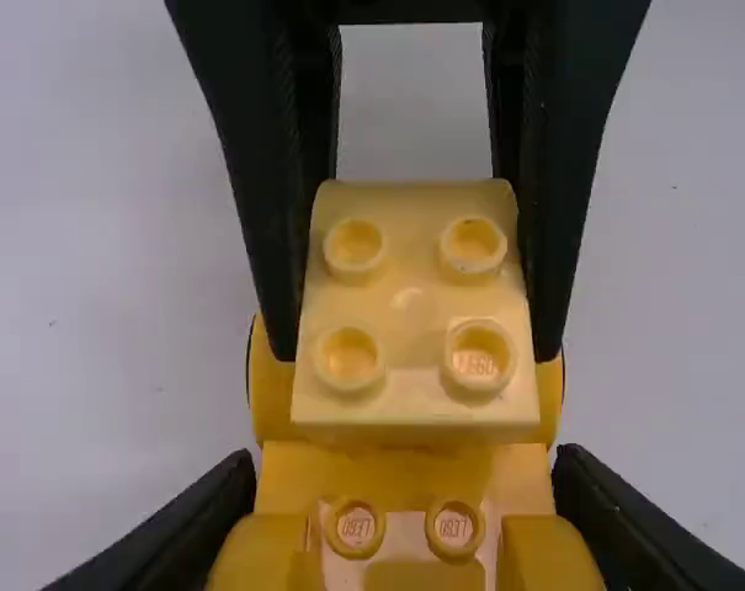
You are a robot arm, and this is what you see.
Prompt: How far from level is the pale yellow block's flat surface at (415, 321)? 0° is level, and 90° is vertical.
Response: 11°.

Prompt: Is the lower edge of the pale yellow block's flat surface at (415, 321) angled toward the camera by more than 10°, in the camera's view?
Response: Yes.

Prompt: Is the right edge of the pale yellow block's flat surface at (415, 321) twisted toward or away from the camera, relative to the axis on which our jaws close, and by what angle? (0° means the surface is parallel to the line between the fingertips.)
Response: Toward by 1°.

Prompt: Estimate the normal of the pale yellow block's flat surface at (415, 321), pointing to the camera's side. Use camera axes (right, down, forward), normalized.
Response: x=-0.09, y=-0.39, z=-0.92

